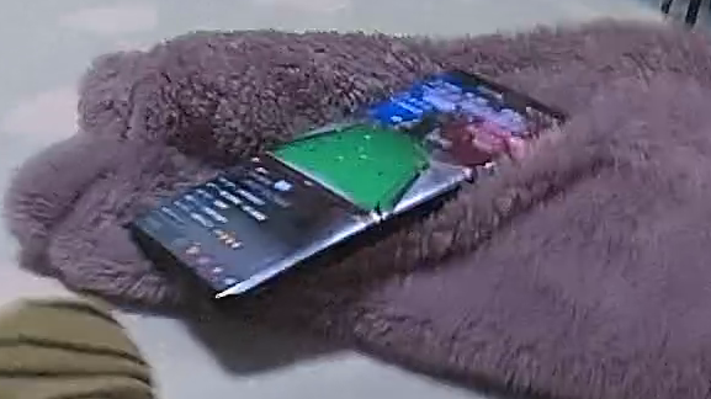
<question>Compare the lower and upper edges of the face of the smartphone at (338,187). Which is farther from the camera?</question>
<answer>upper</answer>
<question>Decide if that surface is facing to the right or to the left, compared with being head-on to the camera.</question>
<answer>left</answer>
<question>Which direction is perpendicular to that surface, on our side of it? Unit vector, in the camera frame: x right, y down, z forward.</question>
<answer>(-0.11, -0.78, -0.61)</answer>
